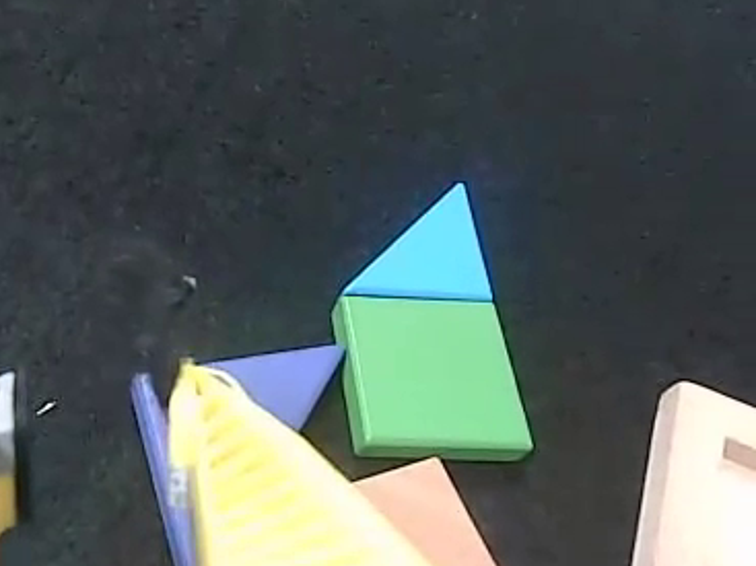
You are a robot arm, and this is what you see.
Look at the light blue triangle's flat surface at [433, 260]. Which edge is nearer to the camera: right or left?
the left edge
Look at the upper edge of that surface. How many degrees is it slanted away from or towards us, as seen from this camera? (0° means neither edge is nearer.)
away from us by 36°
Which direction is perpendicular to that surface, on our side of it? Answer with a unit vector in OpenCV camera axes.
(0.29, -0.54, -0.79)
